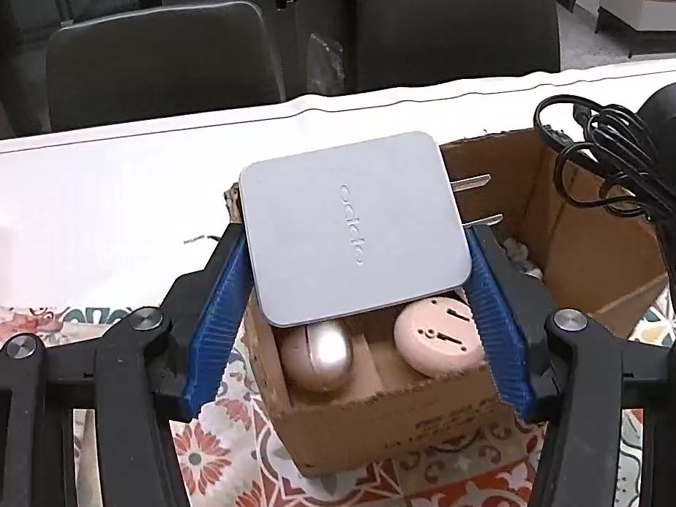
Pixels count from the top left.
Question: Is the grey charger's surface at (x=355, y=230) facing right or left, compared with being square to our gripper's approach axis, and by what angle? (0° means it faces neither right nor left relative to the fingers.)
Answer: left by 1°

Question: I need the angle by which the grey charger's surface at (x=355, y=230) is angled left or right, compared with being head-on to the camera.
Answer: 0°

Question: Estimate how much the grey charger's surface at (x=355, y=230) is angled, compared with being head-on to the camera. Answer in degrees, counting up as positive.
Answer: 11

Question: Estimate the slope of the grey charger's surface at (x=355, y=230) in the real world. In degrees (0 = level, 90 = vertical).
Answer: 29°

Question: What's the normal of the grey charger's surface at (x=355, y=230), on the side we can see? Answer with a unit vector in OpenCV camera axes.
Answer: (-0.04, -0.14, -0.99)

